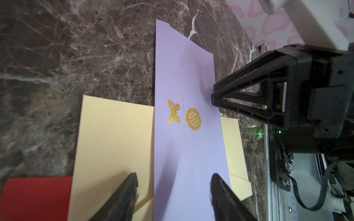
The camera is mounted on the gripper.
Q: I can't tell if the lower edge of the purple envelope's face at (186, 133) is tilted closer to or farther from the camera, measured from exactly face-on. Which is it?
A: closer
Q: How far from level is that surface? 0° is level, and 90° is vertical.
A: 1 degree
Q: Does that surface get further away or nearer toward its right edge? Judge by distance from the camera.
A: further away
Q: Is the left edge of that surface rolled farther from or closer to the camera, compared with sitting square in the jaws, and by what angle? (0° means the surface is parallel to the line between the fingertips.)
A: 36 degrees closer
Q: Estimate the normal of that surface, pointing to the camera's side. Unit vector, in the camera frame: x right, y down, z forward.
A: (0.61, -0.24, -0.76)
